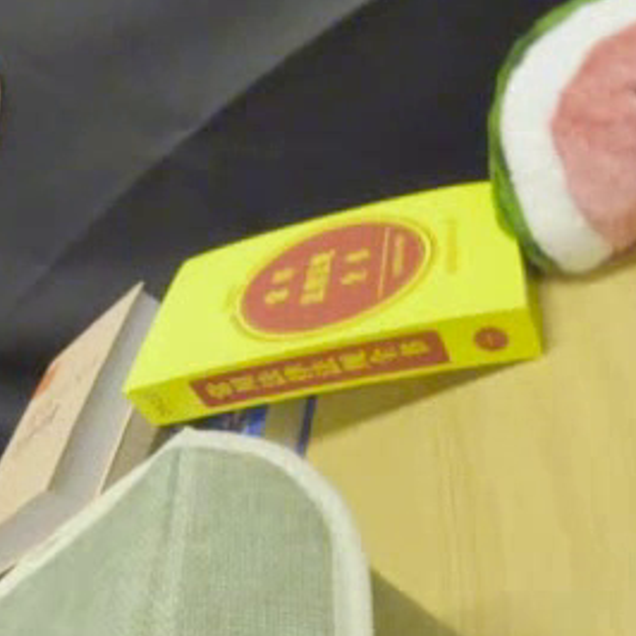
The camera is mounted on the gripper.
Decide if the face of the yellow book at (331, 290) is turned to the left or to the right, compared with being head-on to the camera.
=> To the left.
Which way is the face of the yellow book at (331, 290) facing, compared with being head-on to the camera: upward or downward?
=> Upward.
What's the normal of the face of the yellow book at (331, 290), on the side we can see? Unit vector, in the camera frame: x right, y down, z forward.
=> x=-0.41, y=-0.73, z=-0.55
